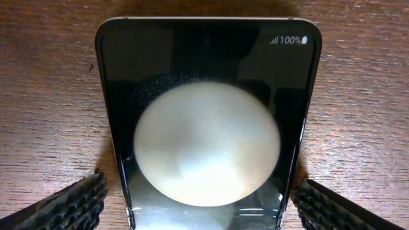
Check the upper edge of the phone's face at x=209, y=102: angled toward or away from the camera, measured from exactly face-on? Toward
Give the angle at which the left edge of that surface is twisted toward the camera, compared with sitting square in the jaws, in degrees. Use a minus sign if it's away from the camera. 1
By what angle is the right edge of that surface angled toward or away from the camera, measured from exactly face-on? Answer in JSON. {"direction": "away", "degrees": 2}
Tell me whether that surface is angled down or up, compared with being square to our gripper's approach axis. Up
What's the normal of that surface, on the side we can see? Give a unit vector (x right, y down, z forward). x=0.01, y=0.25, z=-0.97
